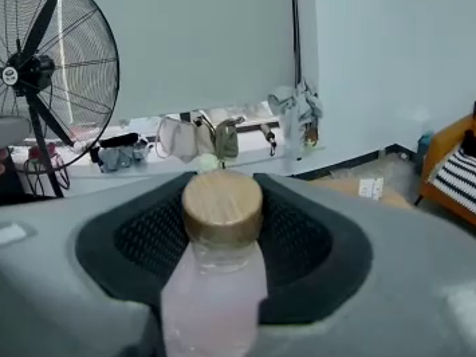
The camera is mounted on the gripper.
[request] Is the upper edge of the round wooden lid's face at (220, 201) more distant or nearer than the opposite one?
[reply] more distant
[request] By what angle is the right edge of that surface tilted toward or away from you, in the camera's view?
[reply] 3° toward
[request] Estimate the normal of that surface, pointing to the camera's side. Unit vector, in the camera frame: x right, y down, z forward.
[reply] [0.00, -0.61, -0.79]
